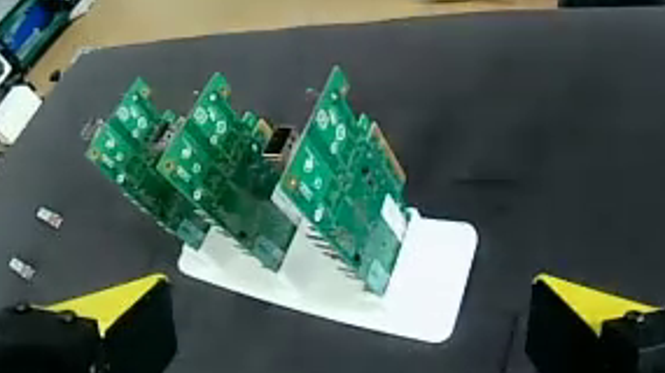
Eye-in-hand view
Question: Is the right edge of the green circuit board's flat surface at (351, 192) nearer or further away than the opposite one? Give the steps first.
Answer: Normal (right, down, forward): (0.84, 0.09, -0.54)
Result: further away

